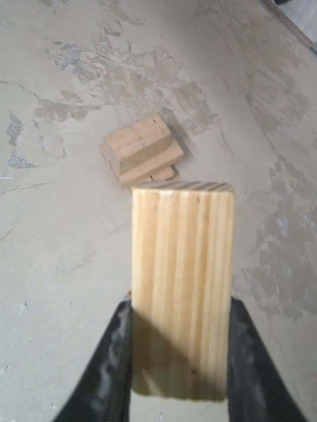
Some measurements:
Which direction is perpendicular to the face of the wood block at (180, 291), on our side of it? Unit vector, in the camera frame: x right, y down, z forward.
[-0.11, 0.23, -0.97]
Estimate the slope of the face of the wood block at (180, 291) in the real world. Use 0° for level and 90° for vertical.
35 degrees.
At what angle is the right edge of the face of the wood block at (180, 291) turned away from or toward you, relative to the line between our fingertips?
3 degrees toward me.
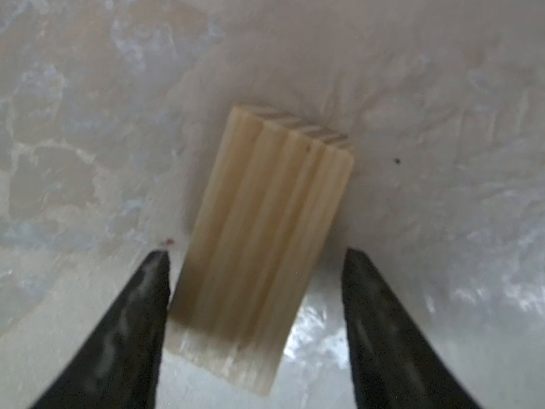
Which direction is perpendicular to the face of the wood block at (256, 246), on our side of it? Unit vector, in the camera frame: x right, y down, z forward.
[-0.13, 0.37, -0.92]
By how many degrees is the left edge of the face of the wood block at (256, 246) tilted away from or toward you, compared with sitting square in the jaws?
10 degrees away from me.
